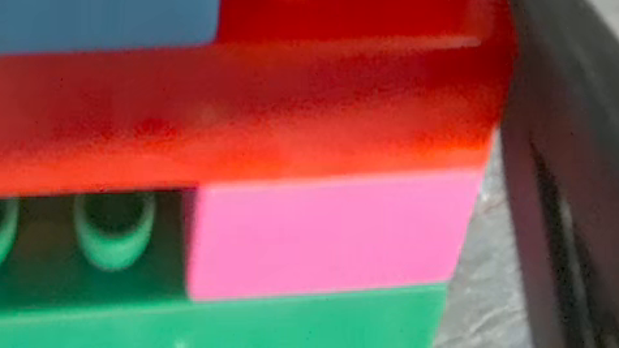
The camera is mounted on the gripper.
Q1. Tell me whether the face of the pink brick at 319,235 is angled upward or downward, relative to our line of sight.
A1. Downward

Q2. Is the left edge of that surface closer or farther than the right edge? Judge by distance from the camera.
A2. Closer

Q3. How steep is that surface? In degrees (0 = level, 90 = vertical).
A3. 5 degrees

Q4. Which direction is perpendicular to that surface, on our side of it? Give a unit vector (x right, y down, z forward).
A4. [0.22, 0.79, -0.57]

